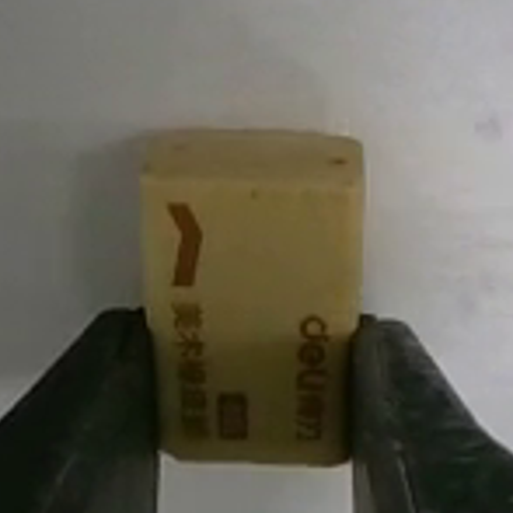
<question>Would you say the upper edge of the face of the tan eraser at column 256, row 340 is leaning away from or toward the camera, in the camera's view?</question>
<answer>Toward the camera.</answer>
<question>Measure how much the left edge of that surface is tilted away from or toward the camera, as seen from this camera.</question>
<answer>5° away from the camera.</answer>
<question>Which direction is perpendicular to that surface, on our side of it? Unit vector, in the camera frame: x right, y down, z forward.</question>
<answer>[-0.08, 0.45, -0.89]</answer>
